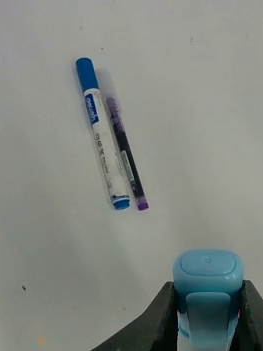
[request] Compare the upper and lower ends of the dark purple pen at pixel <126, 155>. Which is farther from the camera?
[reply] The upper end
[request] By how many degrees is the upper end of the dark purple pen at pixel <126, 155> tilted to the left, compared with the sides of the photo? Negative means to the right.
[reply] 17
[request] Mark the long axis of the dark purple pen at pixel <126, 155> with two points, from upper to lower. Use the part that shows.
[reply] <108, 96> and <143, 210>
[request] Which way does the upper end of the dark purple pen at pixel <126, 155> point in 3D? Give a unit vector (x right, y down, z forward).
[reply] x=-0.27, y=-0.92, z=0.28
